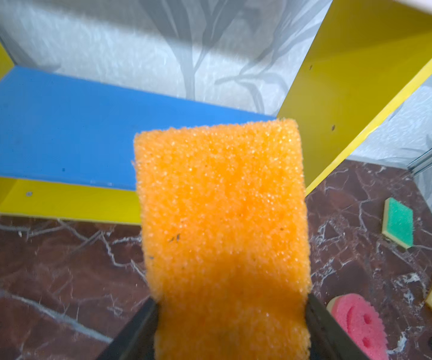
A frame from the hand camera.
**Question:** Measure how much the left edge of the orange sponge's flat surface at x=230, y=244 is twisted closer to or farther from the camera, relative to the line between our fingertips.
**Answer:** Closer to the camera by 1 deg.

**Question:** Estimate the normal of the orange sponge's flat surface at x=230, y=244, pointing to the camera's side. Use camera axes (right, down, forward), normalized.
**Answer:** (-0.05, -0.01, -1.00)

